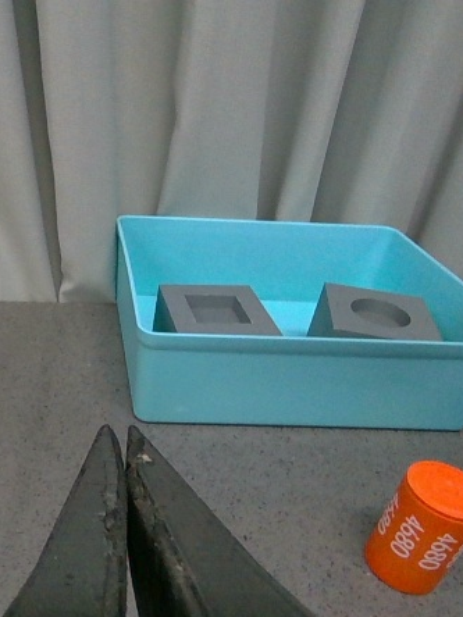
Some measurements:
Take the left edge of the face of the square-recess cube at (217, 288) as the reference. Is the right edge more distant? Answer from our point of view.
Yes.
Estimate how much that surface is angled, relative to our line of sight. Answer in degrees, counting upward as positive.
63
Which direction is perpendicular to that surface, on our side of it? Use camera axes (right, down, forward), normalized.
(0.18, -0.86, -0.48)
